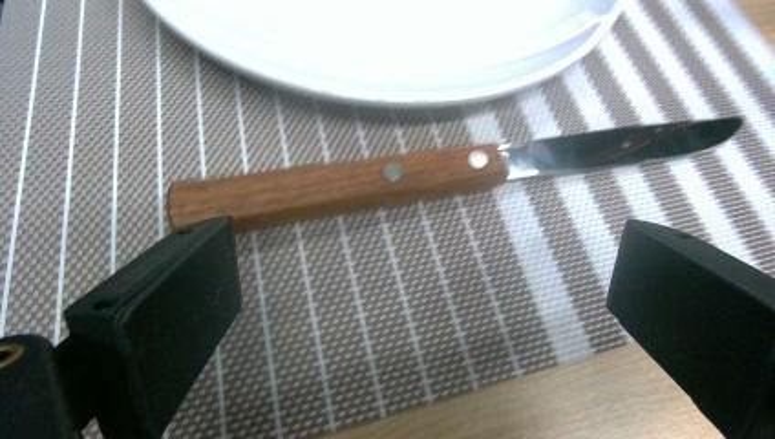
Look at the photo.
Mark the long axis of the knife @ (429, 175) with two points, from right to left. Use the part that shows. (741, 129) and (168, 214)
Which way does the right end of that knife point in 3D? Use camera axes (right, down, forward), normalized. [0.95, -0.17, 0.27]
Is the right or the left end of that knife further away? right
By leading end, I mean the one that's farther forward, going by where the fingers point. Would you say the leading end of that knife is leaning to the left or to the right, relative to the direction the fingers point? right
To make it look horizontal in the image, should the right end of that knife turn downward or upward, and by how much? turn it down by 8 deg
